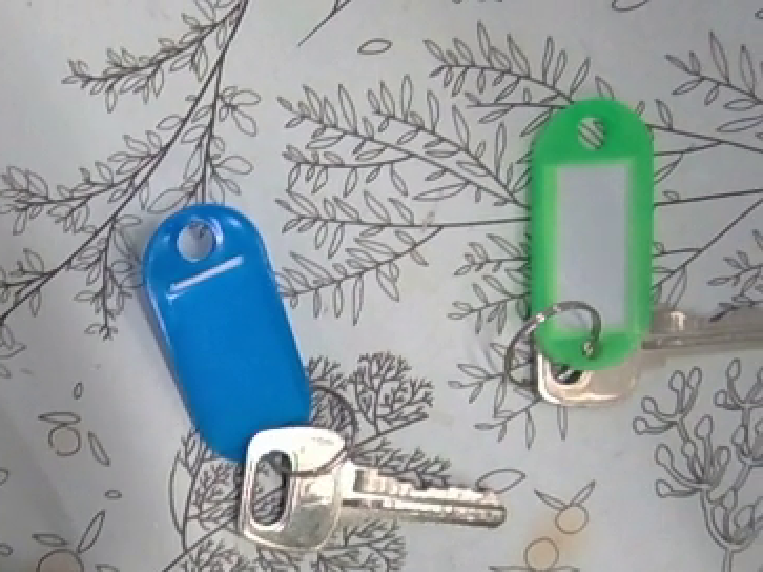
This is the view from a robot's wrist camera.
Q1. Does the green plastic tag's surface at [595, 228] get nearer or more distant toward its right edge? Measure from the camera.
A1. More distant

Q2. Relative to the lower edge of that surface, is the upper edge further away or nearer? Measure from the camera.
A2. Further away

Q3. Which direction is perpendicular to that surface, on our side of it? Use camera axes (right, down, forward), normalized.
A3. [0.29, -0.16, -0.94]

